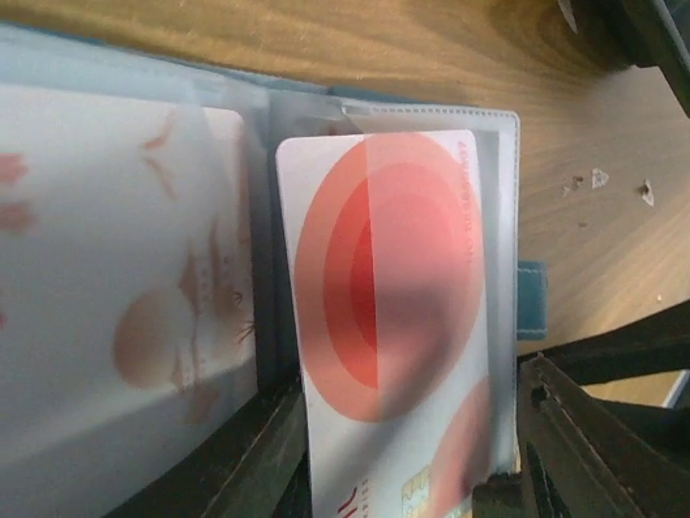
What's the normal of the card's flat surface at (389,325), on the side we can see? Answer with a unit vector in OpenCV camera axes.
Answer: x=0.66, y=0.11, z=-0.74
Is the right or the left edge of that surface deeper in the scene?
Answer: Right.
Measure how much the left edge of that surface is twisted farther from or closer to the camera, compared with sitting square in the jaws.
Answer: 49° closer.
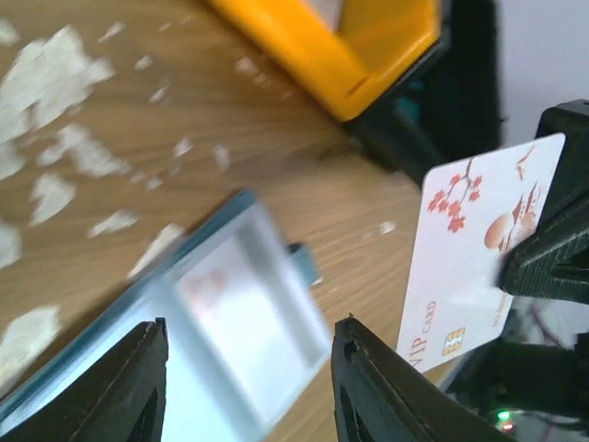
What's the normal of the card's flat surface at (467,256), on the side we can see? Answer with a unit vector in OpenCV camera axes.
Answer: x=0.47, y=0.46, z=-0.75
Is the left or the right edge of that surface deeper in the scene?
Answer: Right.
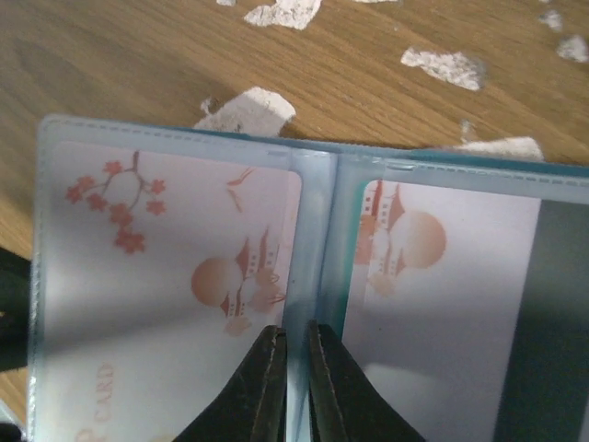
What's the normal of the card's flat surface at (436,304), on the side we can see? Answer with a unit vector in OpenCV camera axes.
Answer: x=-0.26, y=0.09, z=-0.96
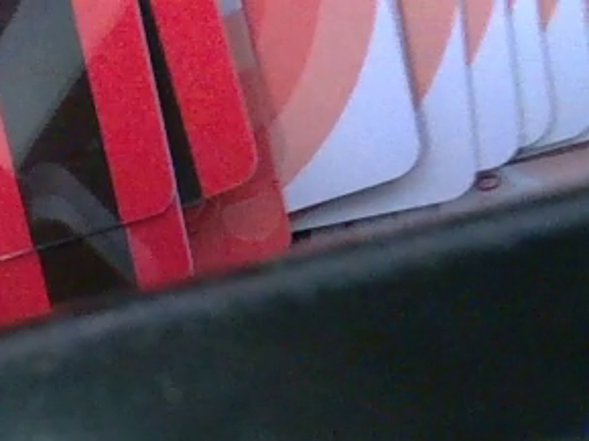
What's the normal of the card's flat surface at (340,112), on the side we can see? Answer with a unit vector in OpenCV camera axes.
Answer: x=0.00, y=-0.06, z=-1.00
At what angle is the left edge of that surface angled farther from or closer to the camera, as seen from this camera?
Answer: 3° closer.
